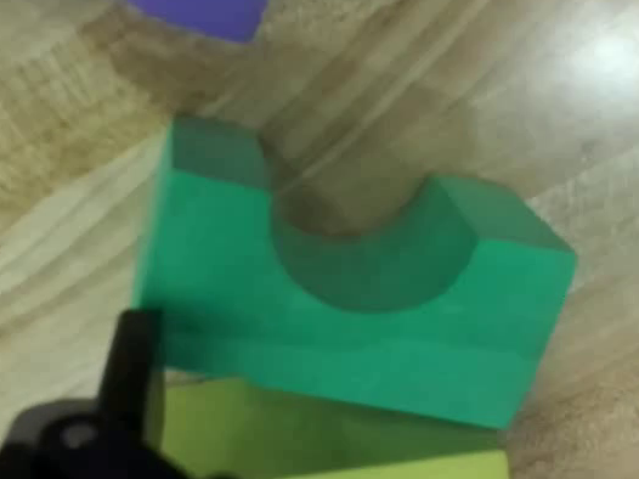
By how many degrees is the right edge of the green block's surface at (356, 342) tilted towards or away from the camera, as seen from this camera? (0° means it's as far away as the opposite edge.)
away from the camera by 12 deg
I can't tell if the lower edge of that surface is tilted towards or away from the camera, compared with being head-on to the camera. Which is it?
away from the camera
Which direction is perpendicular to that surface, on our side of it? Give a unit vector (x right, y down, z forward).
(0.14, 0.38, -0.91)
